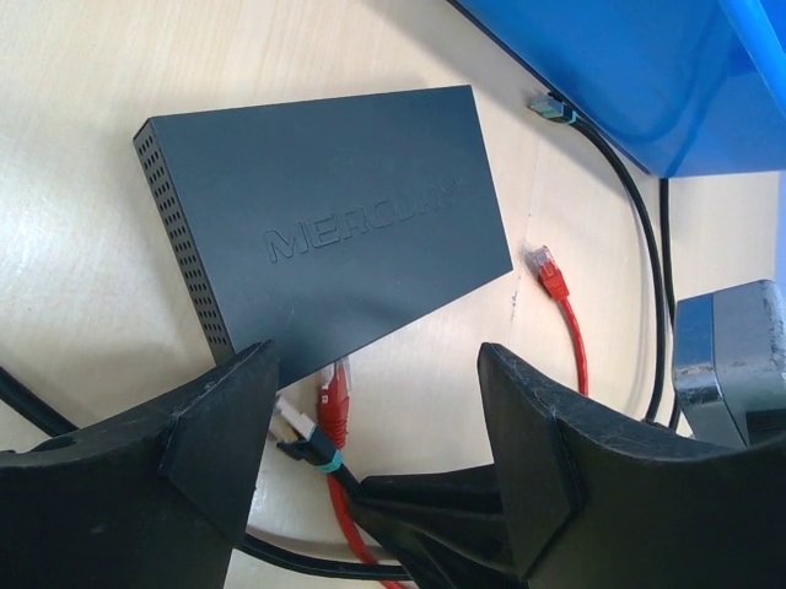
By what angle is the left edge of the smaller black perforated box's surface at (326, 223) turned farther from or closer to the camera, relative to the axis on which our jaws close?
Closer by 40°
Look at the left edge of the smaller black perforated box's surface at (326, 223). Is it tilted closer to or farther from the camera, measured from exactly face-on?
Closer
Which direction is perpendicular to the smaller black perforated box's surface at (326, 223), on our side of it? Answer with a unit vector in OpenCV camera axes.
(0.64, -0.04, -0.77)
